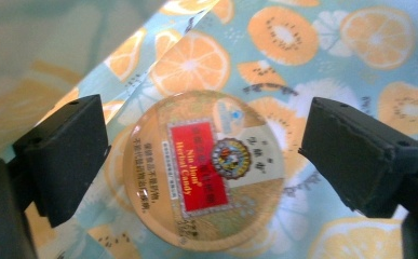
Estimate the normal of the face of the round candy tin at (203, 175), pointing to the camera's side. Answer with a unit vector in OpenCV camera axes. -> (0.18, -0.33, -0.93)
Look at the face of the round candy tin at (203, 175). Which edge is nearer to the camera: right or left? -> left
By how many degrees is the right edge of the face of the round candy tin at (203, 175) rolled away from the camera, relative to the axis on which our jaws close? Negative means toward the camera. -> 6
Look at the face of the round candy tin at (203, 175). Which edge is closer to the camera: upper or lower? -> lower
